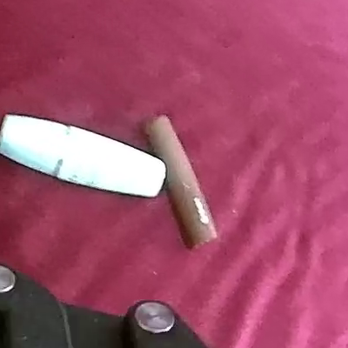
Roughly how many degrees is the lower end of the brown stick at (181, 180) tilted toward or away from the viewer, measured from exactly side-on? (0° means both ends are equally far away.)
7 deg toward
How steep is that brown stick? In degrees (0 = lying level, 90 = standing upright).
3 deg
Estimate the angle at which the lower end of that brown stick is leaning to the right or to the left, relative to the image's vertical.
20 deg right
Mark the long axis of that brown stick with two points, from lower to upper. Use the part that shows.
(203, 244) and (156, 117)
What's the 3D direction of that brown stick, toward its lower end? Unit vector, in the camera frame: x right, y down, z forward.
(0.39, 0.91, -0.14)
